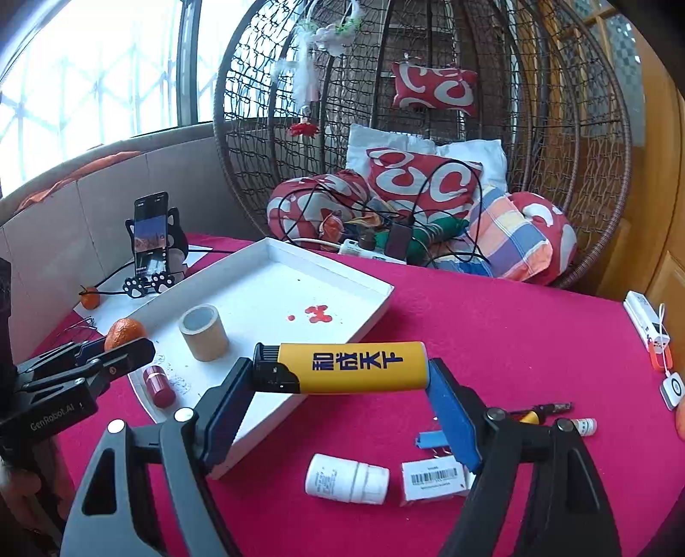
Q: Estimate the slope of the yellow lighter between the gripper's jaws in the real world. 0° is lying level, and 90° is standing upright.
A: 0 degrees
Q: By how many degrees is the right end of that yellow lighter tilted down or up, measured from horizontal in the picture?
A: 0 degrees
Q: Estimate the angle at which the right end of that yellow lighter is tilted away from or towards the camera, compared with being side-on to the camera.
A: 0 degrees
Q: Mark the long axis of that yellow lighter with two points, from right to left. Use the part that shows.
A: x=428, y=366 and x=253, y=366
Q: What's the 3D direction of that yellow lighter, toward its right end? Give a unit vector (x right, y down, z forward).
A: x=1.00, y=0.00, z=0.01
